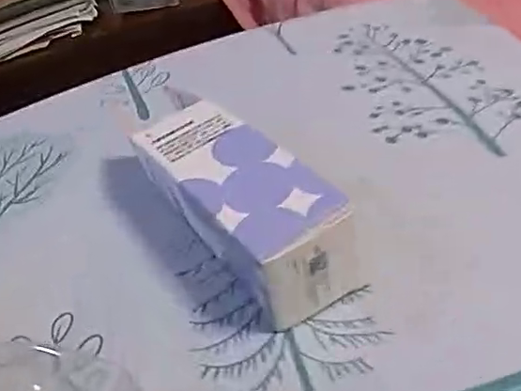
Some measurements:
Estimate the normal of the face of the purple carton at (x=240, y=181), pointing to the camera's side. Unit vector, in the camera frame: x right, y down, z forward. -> x=-0.18, y=-0.73, z=-0.66
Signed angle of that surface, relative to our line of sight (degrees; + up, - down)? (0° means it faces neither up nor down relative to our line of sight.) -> 49
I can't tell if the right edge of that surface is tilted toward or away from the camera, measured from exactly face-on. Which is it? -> Toward.
